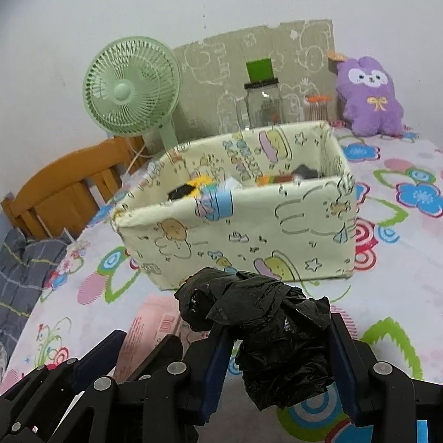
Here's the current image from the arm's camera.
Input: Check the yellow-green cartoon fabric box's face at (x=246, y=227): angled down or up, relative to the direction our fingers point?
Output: Down.
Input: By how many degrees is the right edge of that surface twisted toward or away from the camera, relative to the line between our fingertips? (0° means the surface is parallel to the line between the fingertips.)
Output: 1 degree toward.
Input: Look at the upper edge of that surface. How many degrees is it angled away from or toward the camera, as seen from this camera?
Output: 39 degrees toward.
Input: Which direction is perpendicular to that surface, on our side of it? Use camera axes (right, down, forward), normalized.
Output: (-0.18, 0.61, -0.77)
